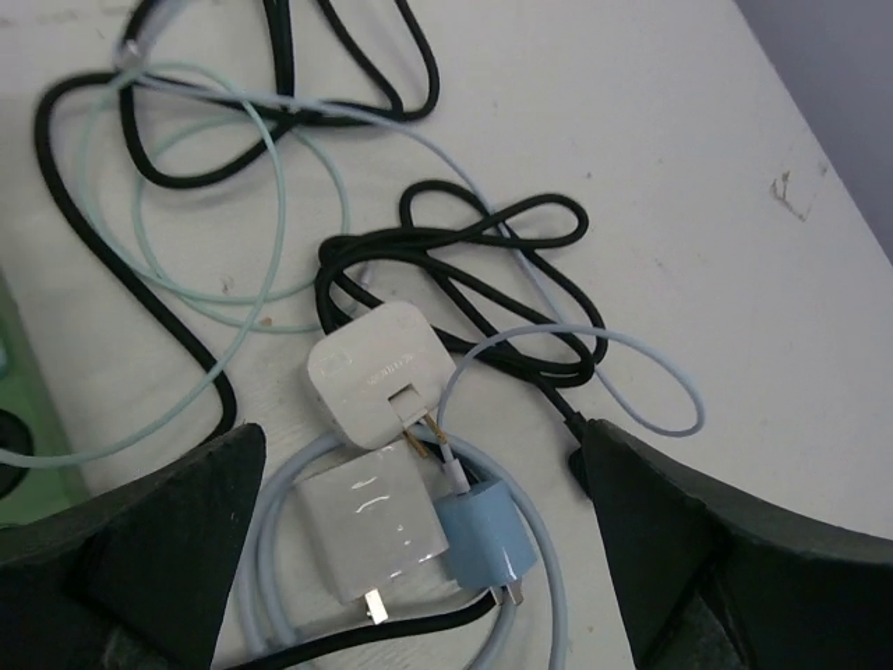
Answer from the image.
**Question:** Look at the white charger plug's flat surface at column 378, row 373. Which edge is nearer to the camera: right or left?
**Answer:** left

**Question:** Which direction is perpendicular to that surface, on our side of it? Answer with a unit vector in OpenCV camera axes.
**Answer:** x=0.35, y=-0.19, z=-0.92

